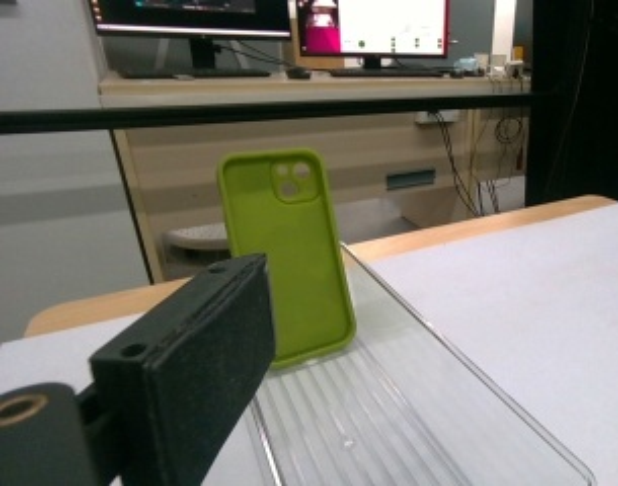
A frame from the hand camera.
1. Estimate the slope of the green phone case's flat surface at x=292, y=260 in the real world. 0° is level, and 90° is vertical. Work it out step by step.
Normal (right, down, forward): x=0.22, y=-0.08, z=-0.97
Up: x=-0.09, y=-0.92, z=-0.38
Result: 65 degrees
